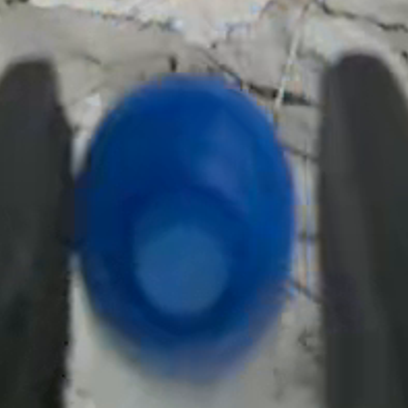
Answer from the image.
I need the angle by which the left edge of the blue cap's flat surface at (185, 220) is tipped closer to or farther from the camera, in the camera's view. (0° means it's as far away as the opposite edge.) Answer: 1 deg farther.
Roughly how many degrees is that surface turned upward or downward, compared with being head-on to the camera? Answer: 17 deg down.
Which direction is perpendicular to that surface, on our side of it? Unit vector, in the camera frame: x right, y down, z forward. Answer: (-0.01, 0.29, -0.96)
